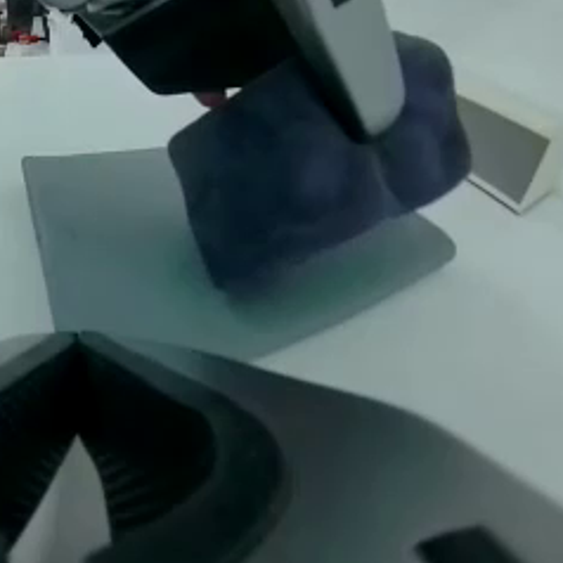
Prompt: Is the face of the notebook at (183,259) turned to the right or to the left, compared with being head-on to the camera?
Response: right

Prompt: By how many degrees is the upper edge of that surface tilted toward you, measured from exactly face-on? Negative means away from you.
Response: -45

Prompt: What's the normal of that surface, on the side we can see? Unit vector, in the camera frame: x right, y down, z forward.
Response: (0.32, -0.67, -0.67)

